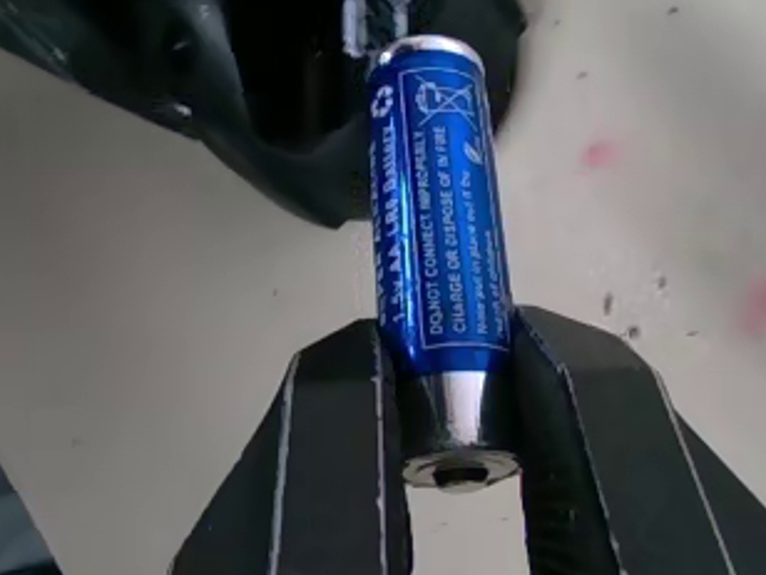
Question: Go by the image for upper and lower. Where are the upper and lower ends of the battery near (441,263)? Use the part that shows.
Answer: (418,35) and (462,489)

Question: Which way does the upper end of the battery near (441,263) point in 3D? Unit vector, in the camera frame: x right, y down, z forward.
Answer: (-0.05, -0.87, 0.50)

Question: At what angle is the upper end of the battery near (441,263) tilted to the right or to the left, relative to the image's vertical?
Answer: left by 6°

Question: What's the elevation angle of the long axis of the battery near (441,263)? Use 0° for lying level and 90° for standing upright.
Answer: 16°

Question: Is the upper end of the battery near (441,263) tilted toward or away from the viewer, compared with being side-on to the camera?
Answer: away

